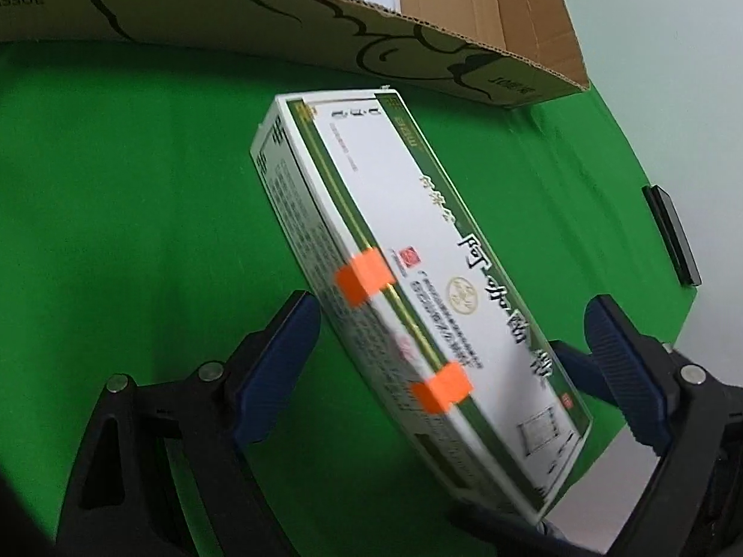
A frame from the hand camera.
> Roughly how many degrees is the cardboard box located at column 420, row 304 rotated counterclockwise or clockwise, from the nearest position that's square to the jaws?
32° counterclockwise
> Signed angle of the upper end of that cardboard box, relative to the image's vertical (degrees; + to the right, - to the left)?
-30
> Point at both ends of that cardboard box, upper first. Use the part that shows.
column 305, row 82 and column 556, row 510
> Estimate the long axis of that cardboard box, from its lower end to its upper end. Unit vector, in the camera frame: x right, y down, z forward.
(-0.48, -0.88, 0.03)
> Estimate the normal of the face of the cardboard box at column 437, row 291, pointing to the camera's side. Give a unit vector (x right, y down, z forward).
(0.43, -0.26, -0.86)
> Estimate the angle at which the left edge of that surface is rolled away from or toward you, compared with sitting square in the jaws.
36° toward me
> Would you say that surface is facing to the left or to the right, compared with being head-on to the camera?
to the right
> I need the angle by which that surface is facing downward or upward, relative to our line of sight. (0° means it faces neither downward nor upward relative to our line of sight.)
17° upward
